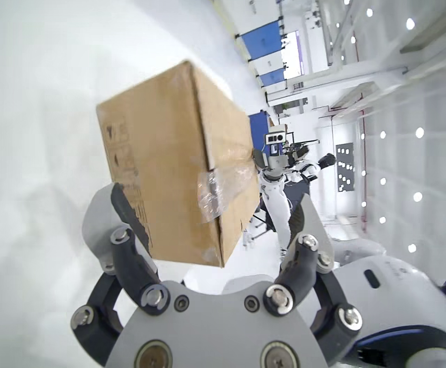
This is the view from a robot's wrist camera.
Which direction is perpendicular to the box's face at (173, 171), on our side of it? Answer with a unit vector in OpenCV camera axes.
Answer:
[-0.34, 0.15, -0.93]
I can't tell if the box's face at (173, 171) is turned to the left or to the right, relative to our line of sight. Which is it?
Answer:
Left.
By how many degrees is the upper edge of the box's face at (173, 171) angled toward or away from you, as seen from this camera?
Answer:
Toward by 6°.
